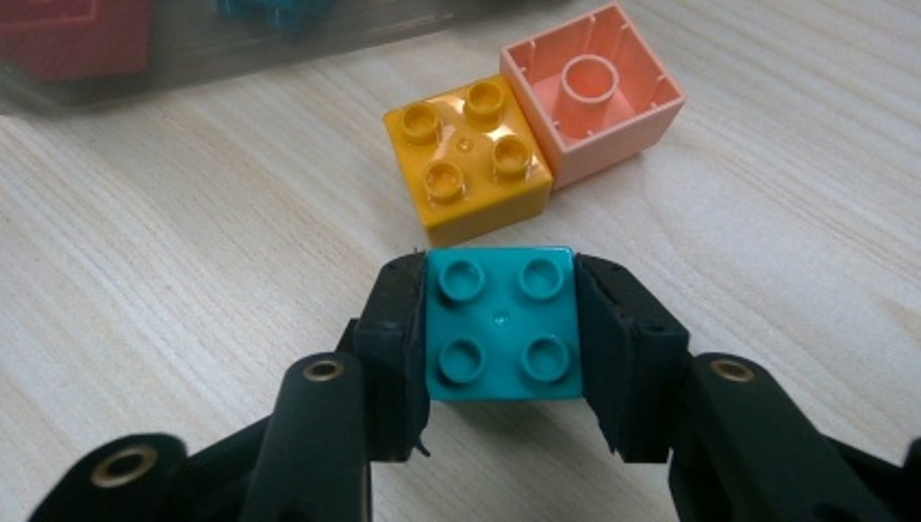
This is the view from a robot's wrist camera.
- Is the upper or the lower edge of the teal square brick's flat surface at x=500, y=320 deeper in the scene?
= The upper edge
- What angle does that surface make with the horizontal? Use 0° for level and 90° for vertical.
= 5°
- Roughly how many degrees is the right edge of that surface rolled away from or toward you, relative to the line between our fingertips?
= Away from me by 1°
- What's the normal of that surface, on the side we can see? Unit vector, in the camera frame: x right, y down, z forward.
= (0.03, -0.28, -0.96)
